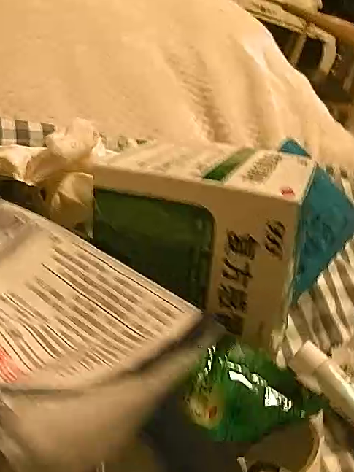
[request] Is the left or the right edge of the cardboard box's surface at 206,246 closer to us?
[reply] Right
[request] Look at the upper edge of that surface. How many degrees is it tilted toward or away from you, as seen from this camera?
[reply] 17 deg toward
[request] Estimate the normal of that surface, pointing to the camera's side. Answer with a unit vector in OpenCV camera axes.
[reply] [-0.31, 0.26, -0.91]
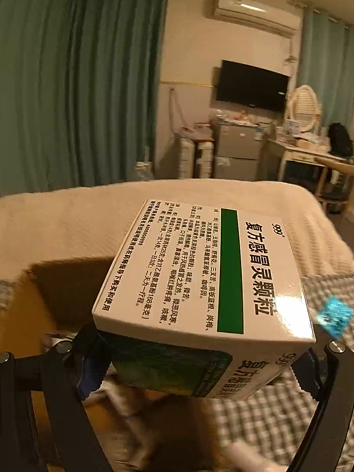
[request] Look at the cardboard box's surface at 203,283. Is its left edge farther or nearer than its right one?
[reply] Nearer
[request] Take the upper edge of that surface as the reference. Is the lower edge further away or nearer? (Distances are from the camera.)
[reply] Nearer
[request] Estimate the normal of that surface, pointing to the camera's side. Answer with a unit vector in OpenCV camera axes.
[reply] [0.07, -0.75, -0.66]
